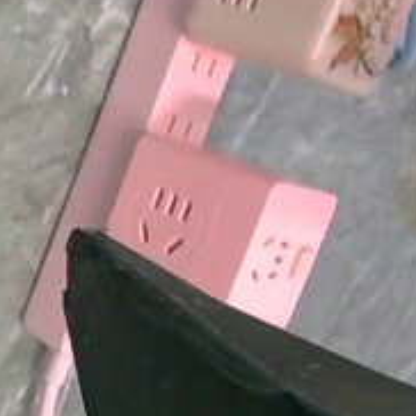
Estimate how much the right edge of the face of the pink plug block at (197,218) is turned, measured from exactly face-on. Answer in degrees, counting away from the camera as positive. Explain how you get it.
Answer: Normal (right, down, forward): x=-0.48, y=-0.03, z=-0.87
Result: -30
